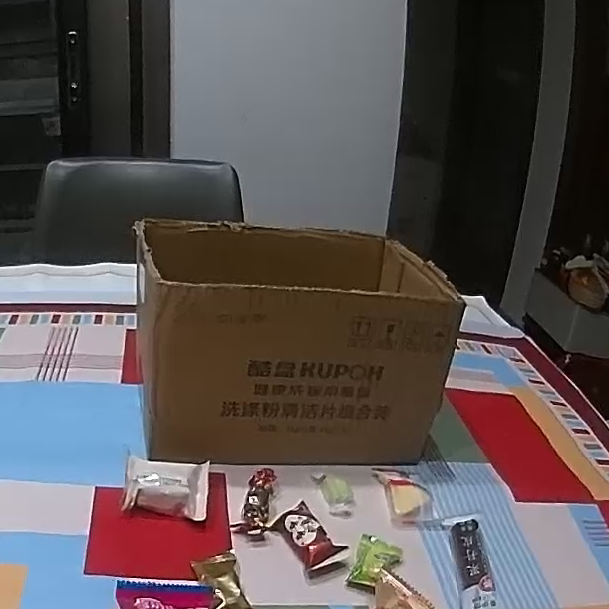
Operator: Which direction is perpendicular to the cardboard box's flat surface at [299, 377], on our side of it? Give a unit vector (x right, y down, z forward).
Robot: [0.27, 0.42, -0.87]
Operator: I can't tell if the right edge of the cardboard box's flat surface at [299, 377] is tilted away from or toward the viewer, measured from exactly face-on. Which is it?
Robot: away
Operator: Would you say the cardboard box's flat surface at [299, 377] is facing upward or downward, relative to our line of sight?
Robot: down
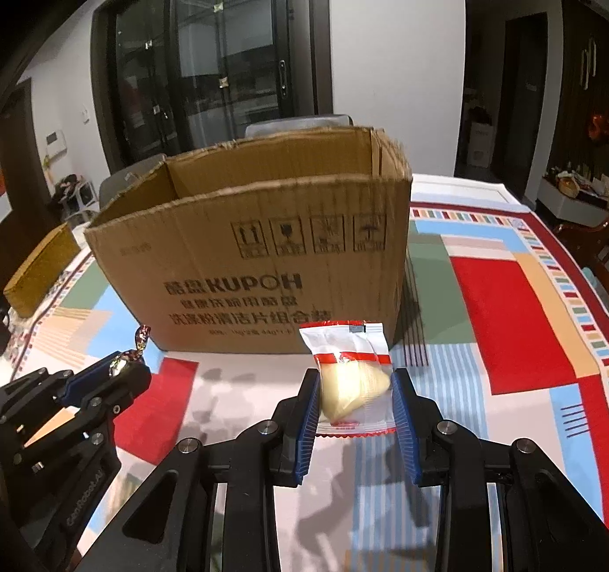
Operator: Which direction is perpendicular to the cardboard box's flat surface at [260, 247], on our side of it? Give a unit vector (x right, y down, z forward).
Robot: [-0.10, 0.70, -0.71]
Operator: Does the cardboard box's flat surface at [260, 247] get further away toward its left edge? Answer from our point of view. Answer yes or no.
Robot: yes
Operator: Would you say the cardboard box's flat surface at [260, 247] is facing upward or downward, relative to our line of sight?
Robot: down
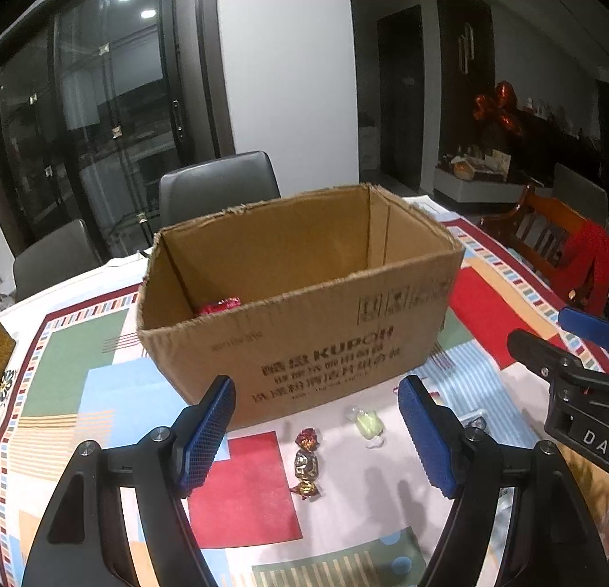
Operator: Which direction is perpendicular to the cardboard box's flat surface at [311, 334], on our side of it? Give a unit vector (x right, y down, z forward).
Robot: [0.30, 0.61, -0.73]
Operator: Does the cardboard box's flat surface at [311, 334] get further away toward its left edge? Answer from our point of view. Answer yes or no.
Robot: no
